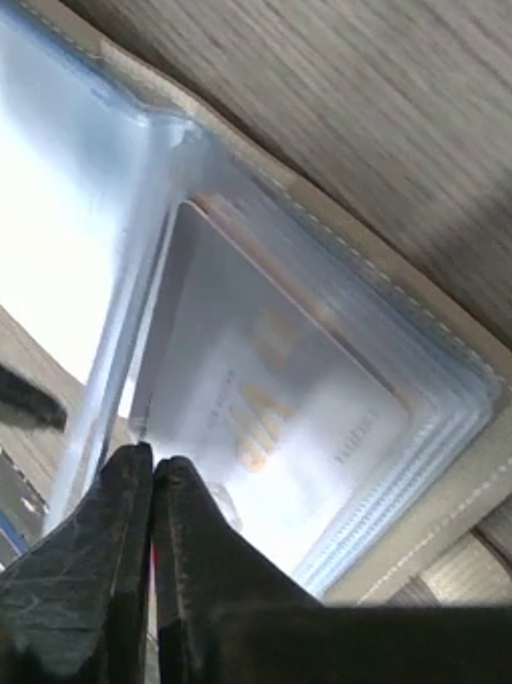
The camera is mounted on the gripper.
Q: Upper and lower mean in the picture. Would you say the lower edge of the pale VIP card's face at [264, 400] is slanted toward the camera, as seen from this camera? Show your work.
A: Normal (right, down, forward): (-0.66, 0.41, -0.62)
Result: No
